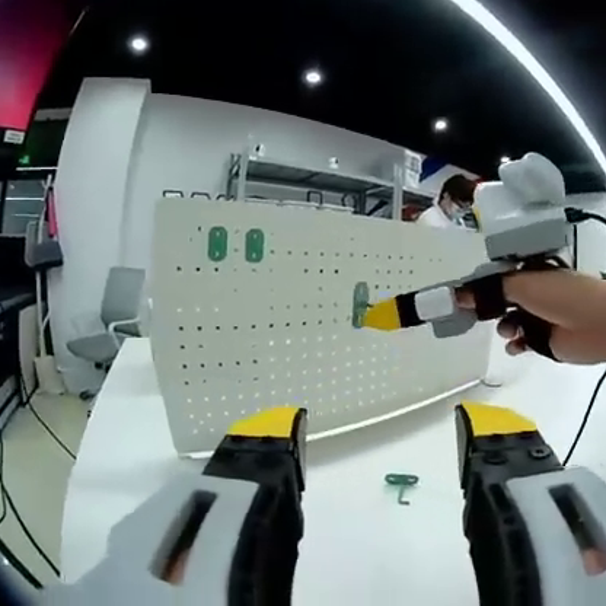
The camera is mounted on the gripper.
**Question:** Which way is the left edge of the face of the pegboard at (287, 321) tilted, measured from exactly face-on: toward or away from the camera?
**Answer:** Toward

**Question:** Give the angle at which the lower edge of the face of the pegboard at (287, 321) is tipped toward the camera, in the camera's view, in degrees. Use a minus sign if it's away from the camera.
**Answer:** -12

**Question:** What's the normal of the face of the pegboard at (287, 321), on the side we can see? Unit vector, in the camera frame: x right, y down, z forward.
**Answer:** [0.39, 0.14, -0.91]

